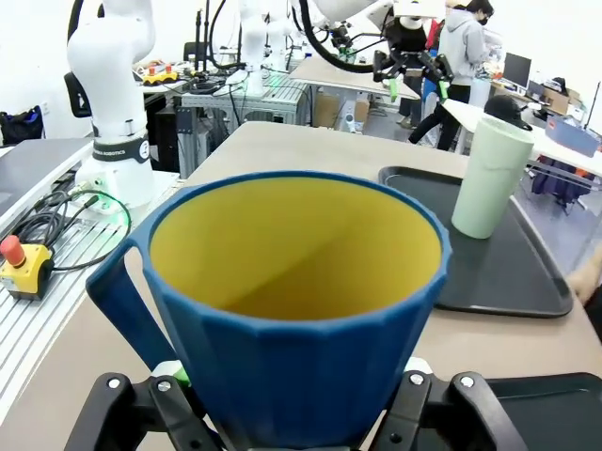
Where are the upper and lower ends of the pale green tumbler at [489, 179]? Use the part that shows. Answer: [507, 122] and [467, 235]
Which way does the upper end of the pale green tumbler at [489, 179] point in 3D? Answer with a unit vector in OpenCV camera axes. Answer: [0.05, -0.80, -0.60]
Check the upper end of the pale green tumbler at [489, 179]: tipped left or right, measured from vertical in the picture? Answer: Right.
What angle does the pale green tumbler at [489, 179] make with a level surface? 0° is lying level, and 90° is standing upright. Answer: 86 degrees.
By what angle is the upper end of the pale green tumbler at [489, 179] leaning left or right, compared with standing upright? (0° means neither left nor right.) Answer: 0 degrees.
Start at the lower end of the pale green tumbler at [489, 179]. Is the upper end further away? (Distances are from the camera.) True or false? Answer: False.
